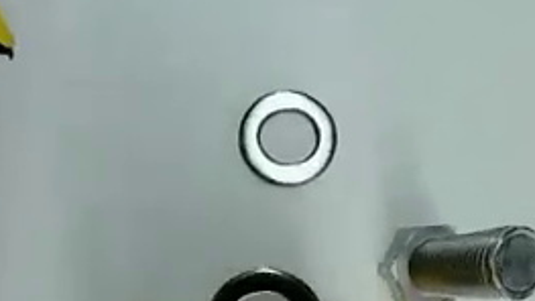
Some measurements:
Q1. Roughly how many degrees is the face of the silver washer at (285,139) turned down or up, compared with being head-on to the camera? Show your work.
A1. Normal (right, down, forward): (0.03, -0.25, -0.97)
Result: 16° up

